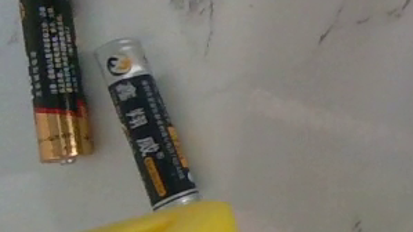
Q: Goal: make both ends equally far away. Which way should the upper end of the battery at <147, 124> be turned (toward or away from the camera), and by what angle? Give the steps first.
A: Ends: upper <115, 40>; lower <179, 207>
Axis, lower to upper (right, down, forward): [-0.35, -0.91, 0.22]
Result: turn it toward the camera by 14 deg
